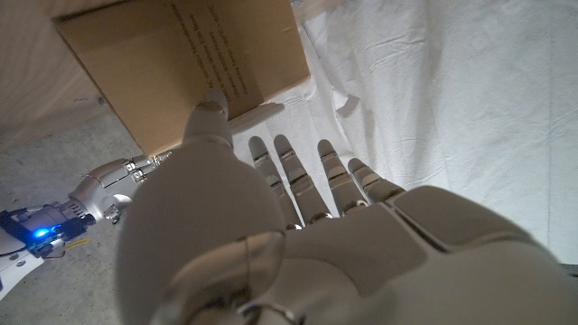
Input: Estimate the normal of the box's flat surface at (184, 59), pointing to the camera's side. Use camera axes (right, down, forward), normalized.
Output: [0.40, 0.23, -0.89]
